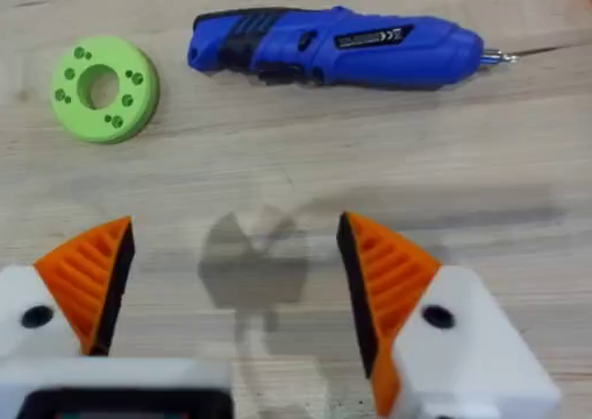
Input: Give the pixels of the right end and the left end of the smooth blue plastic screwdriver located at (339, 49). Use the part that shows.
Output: (514, 62) and (188, 38)
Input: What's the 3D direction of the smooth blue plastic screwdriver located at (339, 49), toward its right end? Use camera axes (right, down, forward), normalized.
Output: x=0.99, y=0.15, z=-0.04
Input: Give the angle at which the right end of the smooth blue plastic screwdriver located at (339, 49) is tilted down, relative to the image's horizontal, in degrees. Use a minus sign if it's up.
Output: 4
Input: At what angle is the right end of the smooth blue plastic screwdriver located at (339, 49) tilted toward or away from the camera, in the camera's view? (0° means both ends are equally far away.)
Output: 0°
